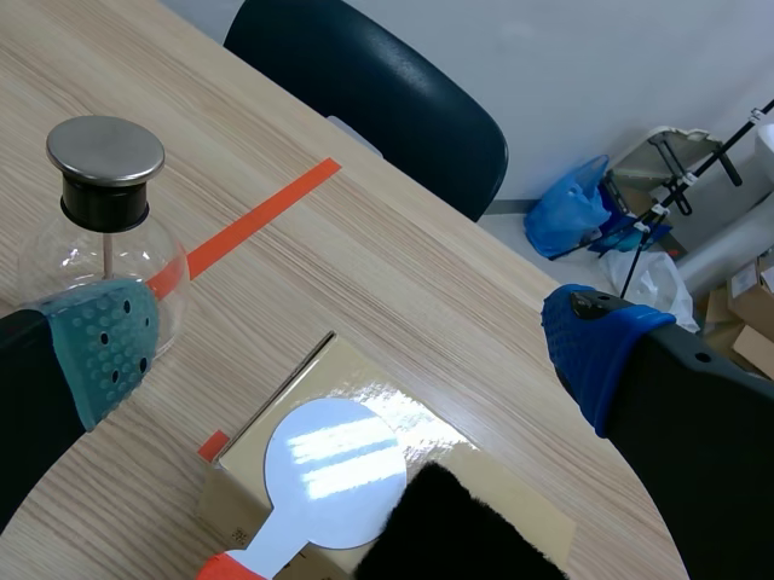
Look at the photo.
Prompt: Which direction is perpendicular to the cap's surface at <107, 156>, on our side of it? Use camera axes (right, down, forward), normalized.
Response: x=0.46, y=-0.56, z=-0.69

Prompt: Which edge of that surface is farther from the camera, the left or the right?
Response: right

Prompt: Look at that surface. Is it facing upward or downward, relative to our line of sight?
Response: up

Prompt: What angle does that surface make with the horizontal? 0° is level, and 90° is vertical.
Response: 6 deg

